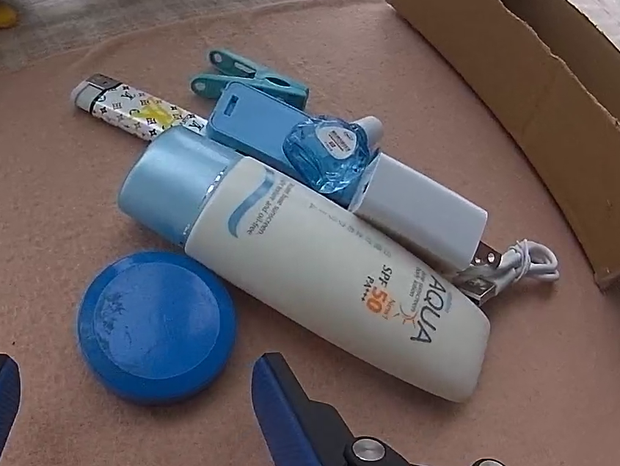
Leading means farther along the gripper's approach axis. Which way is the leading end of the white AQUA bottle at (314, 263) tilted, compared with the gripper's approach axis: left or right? left
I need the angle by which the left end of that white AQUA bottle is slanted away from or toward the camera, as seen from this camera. 5 degrees toward
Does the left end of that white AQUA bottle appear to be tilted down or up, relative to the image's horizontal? up
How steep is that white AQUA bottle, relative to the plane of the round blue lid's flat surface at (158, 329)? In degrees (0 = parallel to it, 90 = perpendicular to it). 1 degree
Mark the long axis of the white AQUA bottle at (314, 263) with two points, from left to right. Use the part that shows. (134, 162) and (485, 371)
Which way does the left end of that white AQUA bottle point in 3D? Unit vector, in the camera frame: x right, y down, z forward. (-0.87, -0.49, -0.03)
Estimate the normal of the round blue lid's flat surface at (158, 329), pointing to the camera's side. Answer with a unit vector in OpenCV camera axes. (0.27, -0.46, -0.84)
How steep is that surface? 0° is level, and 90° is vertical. 6 degrees
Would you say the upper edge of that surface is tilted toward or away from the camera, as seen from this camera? away
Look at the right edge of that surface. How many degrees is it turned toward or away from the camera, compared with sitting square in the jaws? 5 degrees toward
